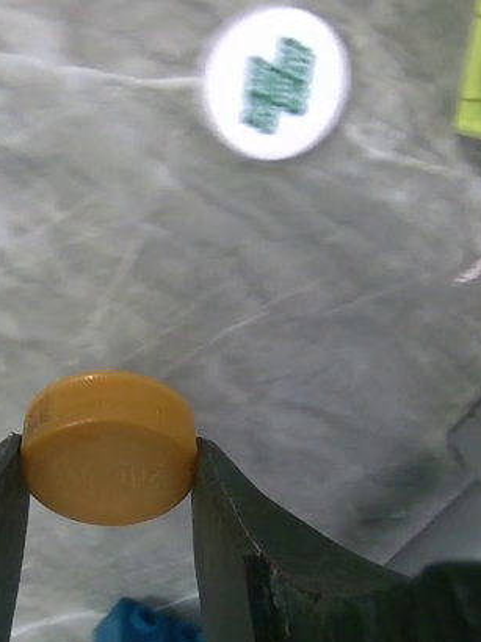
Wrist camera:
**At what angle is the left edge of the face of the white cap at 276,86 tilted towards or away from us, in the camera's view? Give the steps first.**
Normal (right, down, forward): [0.08, 0.36, -0.93]
Result: Towards us by 8 degrees

